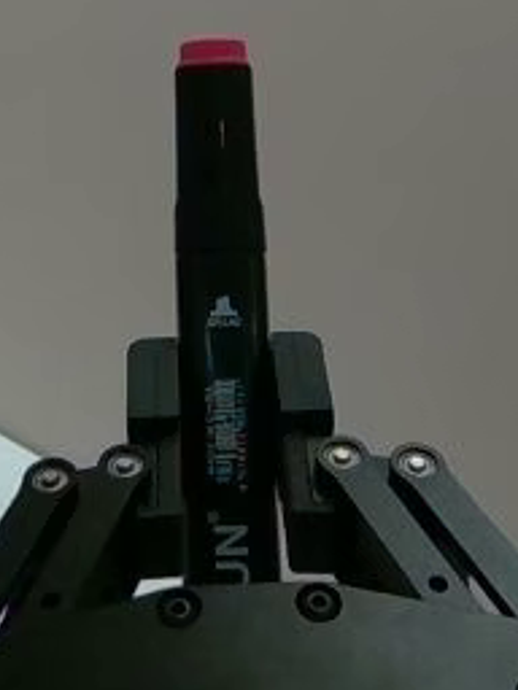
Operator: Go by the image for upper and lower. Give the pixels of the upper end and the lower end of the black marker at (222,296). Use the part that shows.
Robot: (211,38) and (233,581)
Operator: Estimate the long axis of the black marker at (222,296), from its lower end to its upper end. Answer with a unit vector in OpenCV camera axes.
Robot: [-0.05, -0.99, 0.12]
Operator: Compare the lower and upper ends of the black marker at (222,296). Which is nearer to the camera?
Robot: Lower.
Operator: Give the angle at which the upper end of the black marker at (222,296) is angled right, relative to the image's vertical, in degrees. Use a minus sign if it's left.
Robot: -2
